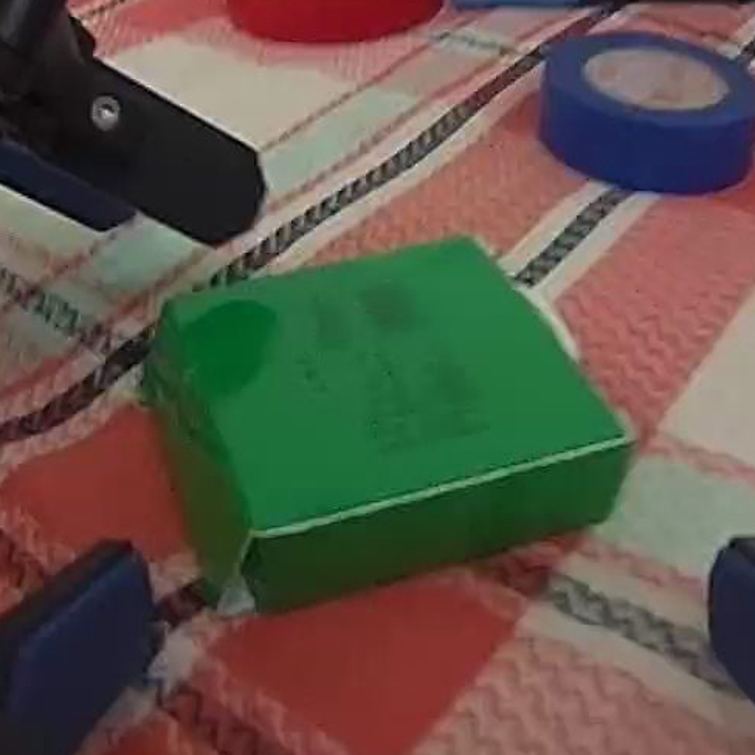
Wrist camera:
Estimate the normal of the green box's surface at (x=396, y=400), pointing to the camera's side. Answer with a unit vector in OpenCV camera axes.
[-0.01, -0.77, -0.64]
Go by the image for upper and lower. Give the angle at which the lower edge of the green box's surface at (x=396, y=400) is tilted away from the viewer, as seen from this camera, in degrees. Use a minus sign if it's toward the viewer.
-49
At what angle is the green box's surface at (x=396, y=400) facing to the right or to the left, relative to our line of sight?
0°
